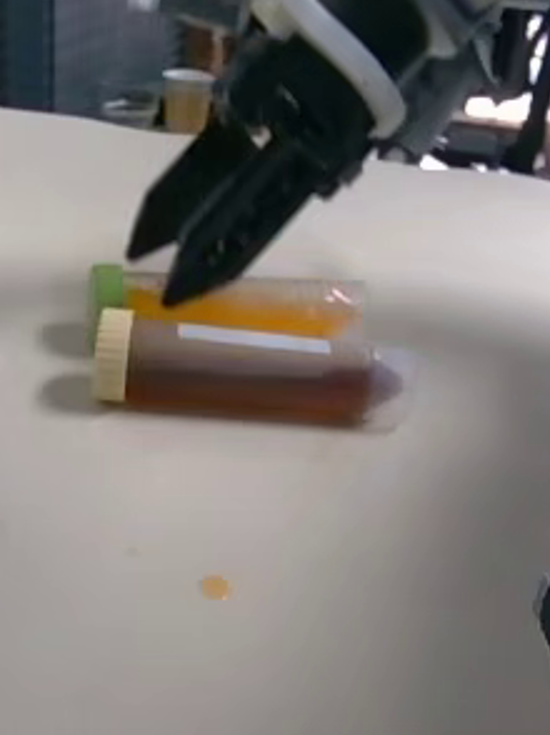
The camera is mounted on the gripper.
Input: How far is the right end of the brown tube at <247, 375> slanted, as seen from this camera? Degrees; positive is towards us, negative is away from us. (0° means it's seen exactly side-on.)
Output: -5
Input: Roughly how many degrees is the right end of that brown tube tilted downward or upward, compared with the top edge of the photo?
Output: 6 deg downward
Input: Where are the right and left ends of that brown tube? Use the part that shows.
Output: <403, 392> and <95, 359>
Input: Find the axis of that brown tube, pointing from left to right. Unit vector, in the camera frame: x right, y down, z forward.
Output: [0.99, 0.12, 0.12]
